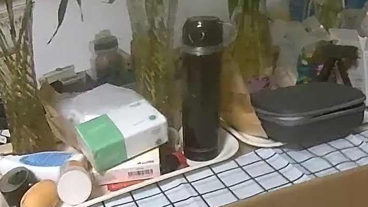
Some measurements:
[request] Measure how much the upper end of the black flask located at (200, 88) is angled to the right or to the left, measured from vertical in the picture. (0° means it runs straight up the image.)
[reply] 1 degree right
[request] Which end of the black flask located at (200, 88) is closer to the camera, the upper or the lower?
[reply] upper
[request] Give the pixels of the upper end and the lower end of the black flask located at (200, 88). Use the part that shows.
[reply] (202, 15) and (200, 160)
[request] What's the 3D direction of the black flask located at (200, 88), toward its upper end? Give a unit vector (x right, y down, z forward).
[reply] [-0.03, -0.92, -0.38]
